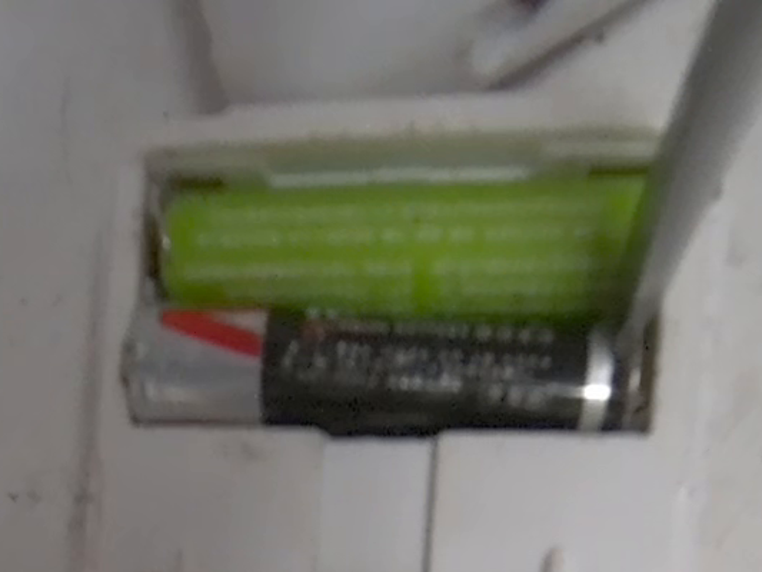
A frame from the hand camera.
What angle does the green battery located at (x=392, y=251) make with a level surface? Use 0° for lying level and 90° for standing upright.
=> 6 deg.
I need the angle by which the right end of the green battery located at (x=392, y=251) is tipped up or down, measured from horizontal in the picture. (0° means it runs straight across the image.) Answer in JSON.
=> {"direction": "none", "degrees": 0}
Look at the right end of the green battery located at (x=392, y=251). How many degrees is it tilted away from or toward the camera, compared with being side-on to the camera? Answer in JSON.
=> {"direction": "toward", "degrees": 11}
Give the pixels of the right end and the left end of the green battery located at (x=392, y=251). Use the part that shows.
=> (x=633, y=252) and (x=157, y=250)
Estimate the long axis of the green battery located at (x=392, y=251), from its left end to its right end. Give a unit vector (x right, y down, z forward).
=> x=0.98, y=0.02, z=-0.19
